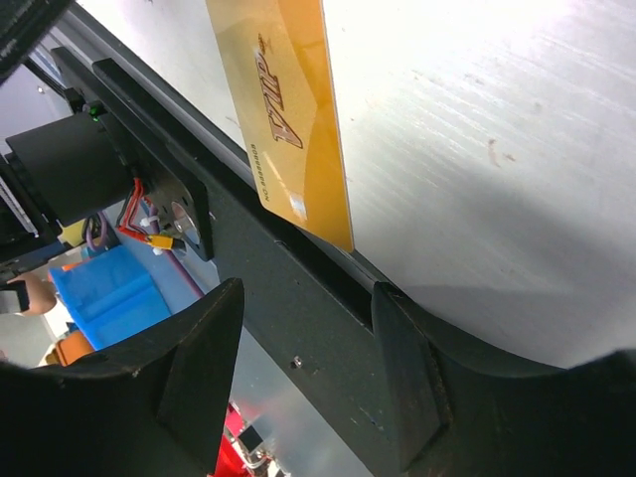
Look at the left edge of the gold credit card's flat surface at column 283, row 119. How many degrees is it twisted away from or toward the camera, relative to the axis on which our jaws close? away from the camera by 47°
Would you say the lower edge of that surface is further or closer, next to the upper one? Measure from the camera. further
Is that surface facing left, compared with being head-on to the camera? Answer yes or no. yes
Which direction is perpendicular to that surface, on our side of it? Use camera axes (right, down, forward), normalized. x=-0.73, y=0.49, z=-0.47
